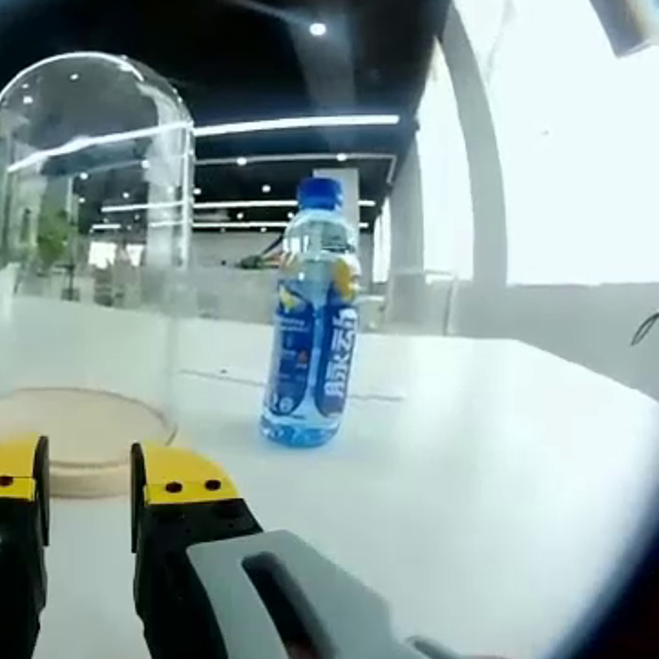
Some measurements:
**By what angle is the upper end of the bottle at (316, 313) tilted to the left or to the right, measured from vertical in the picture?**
Right by 5 degrees

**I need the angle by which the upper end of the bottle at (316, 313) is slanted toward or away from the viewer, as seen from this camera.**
Toward by 4 degrees

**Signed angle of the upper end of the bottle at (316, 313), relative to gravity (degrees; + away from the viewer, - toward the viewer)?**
0

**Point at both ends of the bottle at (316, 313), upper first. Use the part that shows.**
(319, 177) and (294, 446)

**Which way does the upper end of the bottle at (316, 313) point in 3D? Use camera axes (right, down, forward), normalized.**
x=0.09, y=-0.99, z=-0.10

